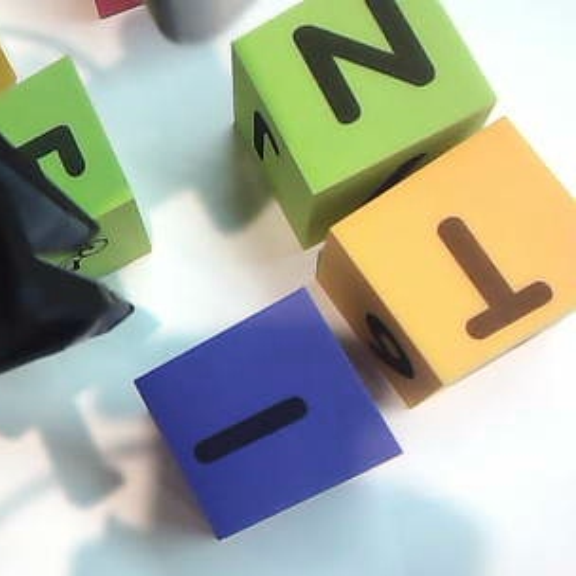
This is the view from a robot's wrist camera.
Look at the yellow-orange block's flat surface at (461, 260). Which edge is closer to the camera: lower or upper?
lower
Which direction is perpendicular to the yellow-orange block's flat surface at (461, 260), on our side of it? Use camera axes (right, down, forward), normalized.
[0.03, -0.25, -0.97]
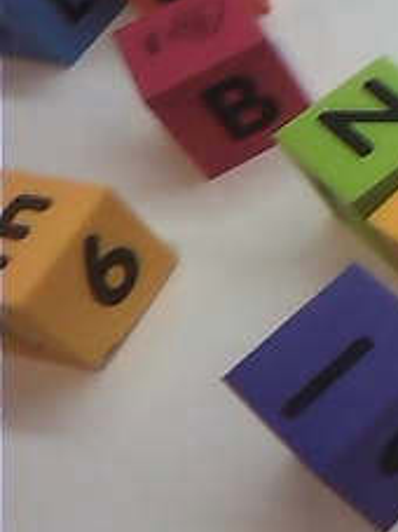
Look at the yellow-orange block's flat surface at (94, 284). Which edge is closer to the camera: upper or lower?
upper
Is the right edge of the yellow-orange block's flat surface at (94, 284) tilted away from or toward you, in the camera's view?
away
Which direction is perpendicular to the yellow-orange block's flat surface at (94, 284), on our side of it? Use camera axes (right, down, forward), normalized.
[0.74, 0.19, -0.64]
